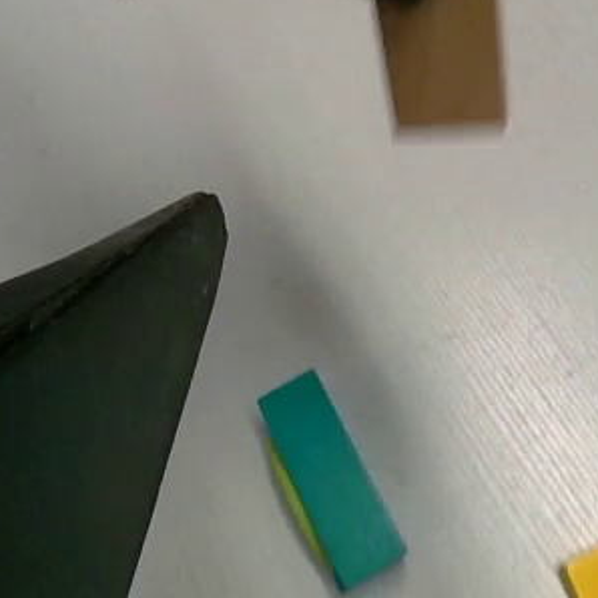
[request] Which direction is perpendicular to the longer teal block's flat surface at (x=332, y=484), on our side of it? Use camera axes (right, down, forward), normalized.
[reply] [-0.17, -0.30, -0.94]
